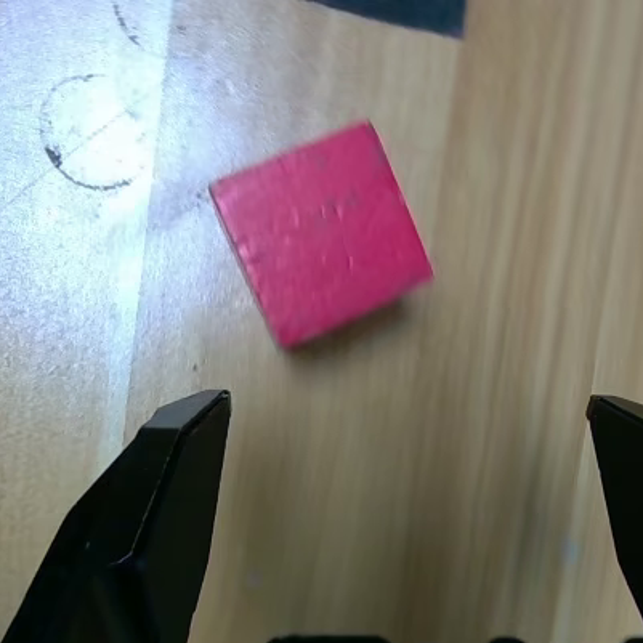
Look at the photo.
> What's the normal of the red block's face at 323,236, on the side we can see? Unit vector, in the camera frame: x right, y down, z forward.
(0.10, -0.05, -0.99)
